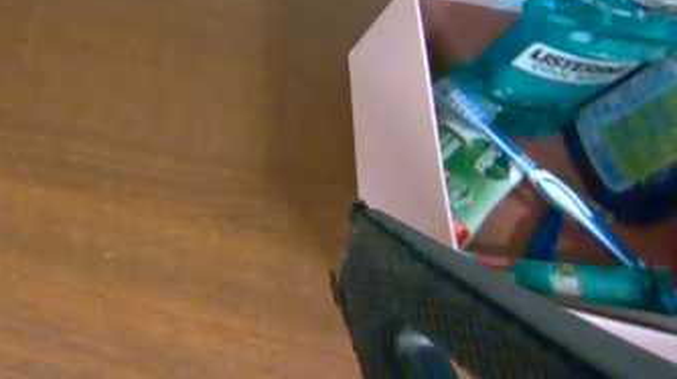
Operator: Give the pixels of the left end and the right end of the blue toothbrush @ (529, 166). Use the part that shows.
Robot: (439, 83) and (639, 267)
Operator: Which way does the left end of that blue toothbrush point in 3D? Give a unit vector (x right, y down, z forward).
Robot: x=-0.66, y=-0.71, z=-0.24
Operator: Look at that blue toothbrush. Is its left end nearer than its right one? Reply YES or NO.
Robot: YES
